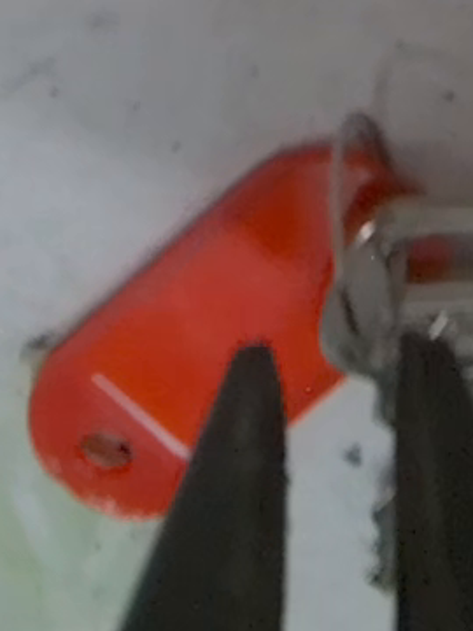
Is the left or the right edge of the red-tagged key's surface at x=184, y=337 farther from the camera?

left

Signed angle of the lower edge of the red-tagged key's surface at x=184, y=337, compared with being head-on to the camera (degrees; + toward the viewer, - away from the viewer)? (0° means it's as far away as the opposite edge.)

-42

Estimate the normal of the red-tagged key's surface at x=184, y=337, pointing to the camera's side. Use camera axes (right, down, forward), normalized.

x=-0.17, y=0.65, z=-0.74

